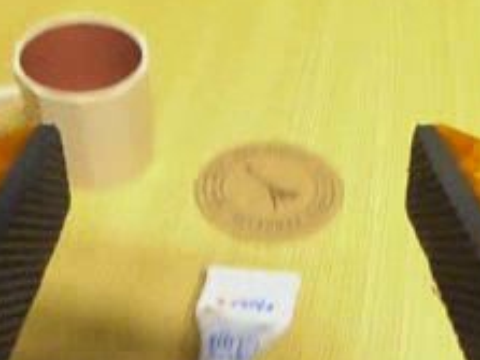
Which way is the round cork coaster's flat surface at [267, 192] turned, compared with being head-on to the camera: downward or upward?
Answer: up
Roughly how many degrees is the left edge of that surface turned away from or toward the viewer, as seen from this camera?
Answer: 3° toward
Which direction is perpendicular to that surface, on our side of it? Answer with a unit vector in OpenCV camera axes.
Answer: (0.02, -0.58, -0.81)
